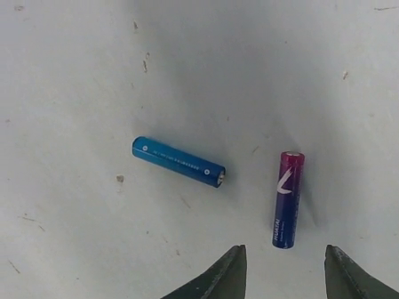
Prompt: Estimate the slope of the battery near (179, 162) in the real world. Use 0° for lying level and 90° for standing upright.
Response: 1 degree

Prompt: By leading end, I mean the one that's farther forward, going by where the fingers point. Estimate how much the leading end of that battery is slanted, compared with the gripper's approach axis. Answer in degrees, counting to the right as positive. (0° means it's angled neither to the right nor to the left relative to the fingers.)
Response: -70

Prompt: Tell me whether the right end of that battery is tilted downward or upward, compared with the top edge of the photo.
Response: down

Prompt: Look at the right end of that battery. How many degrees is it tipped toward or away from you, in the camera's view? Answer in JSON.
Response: {"direction": "toward", "degrees": 24}

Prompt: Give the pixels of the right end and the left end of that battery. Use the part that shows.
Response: (223, 179) and (132, 143)

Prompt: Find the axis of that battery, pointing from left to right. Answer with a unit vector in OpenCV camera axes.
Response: [0.87, 0.32, -0.37]

